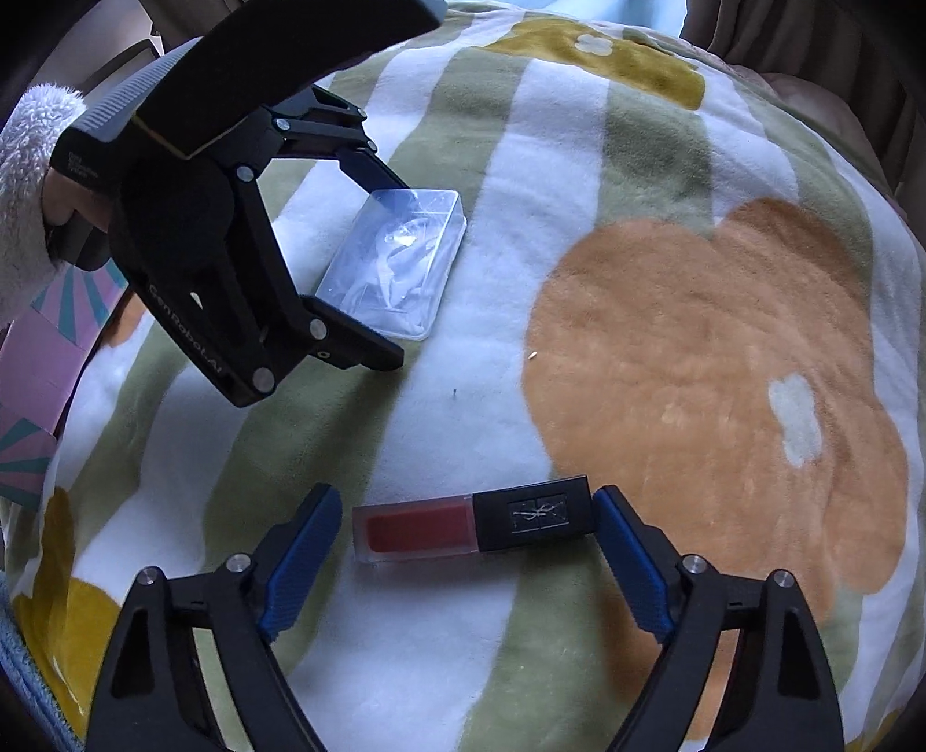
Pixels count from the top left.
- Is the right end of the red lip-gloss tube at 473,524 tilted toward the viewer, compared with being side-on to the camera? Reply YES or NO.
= YES
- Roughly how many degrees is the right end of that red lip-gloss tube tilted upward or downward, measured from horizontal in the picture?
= upward by 8°
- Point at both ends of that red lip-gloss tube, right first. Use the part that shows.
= 592,501 and 353,536
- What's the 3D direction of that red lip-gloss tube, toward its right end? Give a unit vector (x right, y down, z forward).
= [0.98, -0.19, -0.09]
